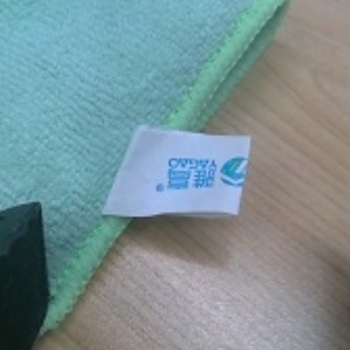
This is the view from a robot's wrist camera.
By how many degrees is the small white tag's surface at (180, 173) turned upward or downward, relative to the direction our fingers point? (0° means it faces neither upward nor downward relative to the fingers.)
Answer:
up by 29 degrees
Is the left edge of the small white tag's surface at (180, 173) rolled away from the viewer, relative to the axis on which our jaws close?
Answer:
yes
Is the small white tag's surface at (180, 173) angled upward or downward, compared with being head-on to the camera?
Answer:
up
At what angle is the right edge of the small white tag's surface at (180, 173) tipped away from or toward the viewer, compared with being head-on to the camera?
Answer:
toward by 7 degrees
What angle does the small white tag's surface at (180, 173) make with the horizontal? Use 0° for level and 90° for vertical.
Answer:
18 degrees
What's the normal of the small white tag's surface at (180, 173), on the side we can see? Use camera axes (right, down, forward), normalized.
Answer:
(-0.12, -0.25, -0.96)
